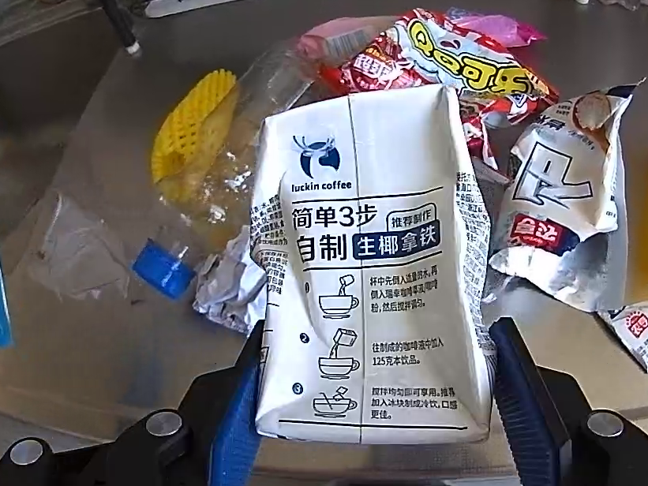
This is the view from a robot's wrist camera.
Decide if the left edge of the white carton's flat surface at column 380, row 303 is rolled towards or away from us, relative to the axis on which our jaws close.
away
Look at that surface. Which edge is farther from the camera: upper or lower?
upper
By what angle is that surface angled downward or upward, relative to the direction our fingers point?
34° up
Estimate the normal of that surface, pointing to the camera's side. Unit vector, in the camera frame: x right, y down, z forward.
(-0.24, -0.27, -0.93)
